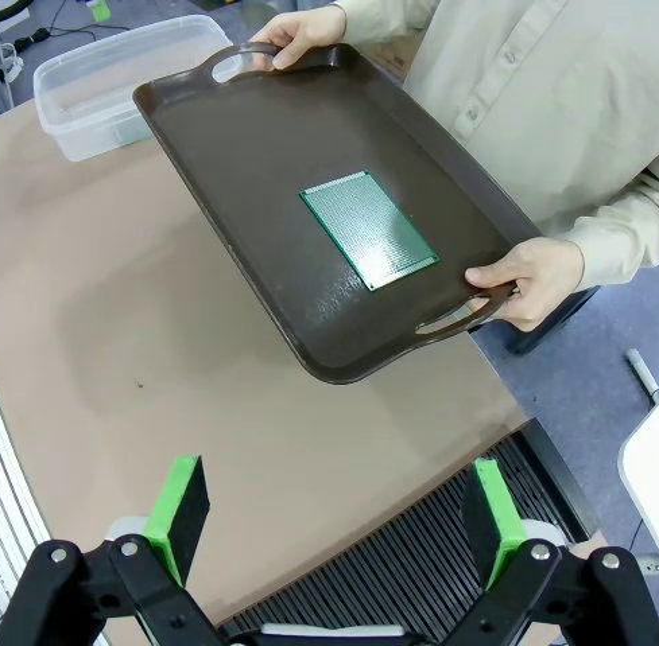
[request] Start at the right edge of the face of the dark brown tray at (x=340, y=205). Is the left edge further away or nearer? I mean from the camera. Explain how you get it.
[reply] Normal (right, down, forward): (0.16, -0.44, -0.89)
Result: nearer
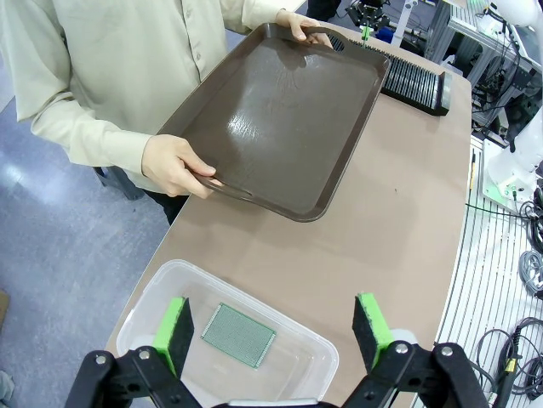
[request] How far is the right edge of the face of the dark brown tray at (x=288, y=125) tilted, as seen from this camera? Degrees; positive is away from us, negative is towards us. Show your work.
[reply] Normal (right, down, forward): (-0.07, -0.40, -0.91)
Result: -1
